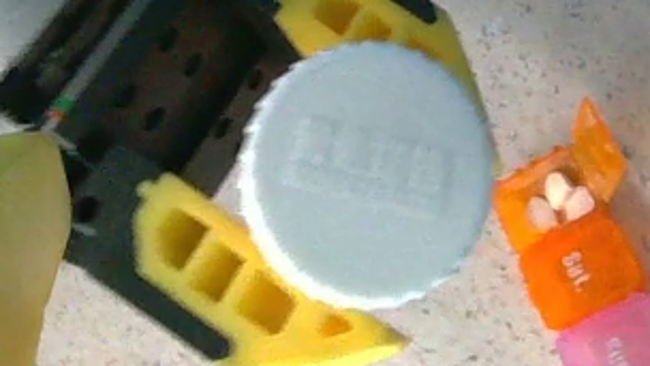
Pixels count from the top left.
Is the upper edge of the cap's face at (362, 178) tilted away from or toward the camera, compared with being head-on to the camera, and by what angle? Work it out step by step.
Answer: Normal (right, down, forward): x=-0.03, y=-0.03, z=-1.00
Result: Away by 2 degrees.
